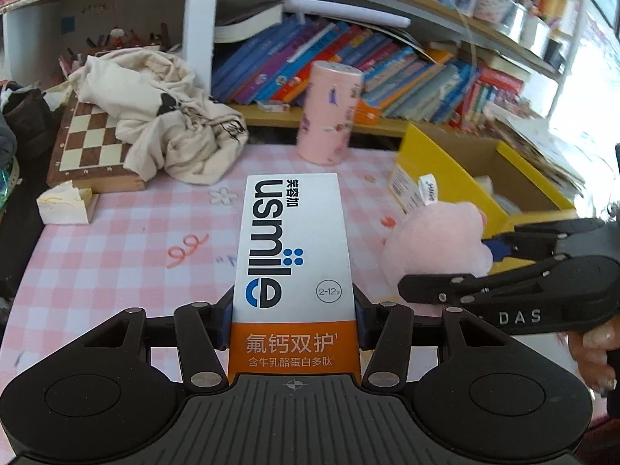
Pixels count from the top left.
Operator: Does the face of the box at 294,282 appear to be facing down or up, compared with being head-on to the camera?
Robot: up
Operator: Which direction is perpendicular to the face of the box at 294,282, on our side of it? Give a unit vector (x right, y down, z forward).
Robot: x=0.02, y=-0.58, z=-0.81
